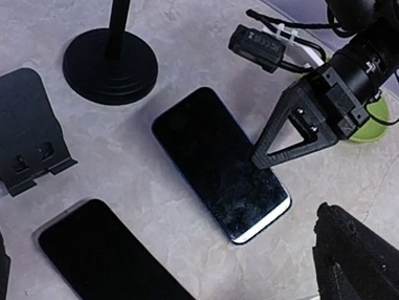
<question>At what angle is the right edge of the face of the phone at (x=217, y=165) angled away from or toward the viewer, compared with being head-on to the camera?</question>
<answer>Away by 10 deg.</answer>
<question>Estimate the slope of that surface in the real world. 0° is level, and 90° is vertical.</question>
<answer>30 deg.</answer>
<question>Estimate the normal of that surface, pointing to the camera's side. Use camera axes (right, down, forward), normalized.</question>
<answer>[0.13, -0.07, -0.99]</answer>
